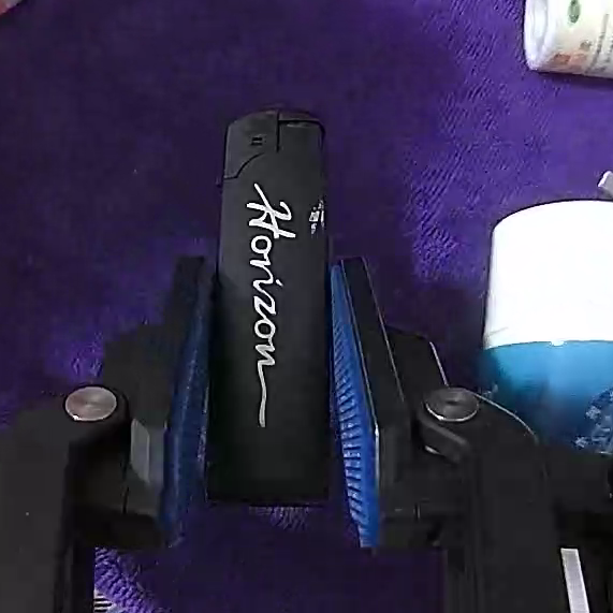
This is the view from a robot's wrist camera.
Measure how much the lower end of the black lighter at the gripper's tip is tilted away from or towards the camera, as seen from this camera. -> towards the camera by 15 degrees
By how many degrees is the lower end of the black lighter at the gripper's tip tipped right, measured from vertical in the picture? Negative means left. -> -1
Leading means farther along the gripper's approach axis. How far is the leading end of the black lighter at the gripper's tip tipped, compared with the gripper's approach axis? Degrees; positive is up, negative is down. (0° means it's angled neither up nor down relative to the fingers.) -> 44
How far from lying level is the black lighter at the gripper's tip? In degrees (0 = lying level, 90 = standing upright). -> 3 degrees
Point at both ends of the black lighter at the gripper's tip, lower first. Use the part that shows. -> x=267, y=504 and x=274, y=111
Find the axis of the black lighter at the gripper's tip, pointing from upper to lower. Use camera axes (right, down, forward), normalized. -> (0.00, 0.97, -0.24)
